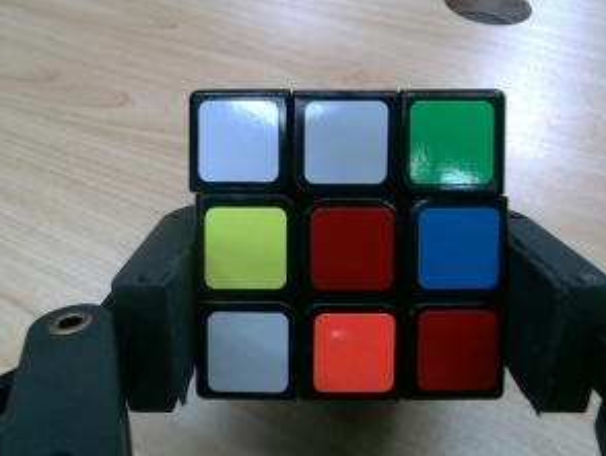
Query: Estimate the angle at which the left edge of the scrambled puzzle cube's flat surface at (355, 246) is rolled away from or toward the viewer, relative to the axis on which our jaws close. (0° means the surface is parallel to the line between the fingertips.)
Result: Away by 3 degrees
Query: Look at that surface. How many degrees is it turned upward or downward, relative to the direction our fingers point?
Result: Up by 18 degrees
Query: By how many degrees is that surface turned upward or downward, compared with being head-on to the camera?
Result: Down by 5 degrees
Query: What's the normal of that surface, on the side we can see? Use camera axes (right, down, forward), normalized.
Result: [-0.05, 0.05, -1.00]
